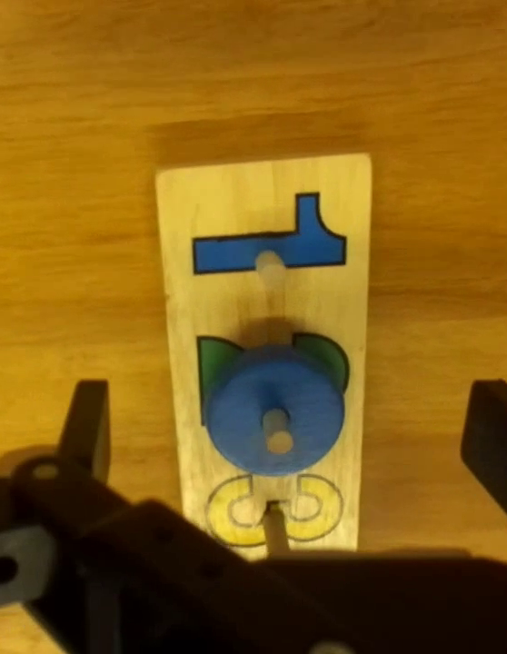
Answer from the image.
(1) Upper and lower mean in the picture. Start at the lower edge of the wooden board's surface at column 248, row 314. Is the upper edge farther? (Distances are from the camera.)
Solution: no
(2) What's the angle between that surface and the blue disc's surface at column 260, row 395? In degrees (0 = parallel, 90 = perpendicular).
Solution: 1°
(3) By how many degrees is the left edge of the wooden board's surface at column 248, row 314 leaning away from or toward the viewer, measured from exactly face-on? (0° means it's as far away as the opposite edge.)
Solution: toward by 4°
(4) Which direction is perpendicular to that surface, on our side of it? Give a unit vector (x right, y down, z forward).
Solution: [0.07, 0.37, -0.93]
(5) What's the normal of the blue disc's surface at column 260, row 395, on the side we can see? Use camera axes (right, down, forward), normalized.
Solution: [0.06, 0.39, -0.92]
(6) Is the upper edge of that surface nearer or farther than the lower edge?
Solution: nearer
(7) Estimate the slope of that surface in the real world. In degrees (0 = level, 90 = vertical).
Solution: 1°
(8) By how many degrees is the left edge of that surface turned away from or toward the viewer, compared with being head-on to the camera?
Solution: toward by 5°
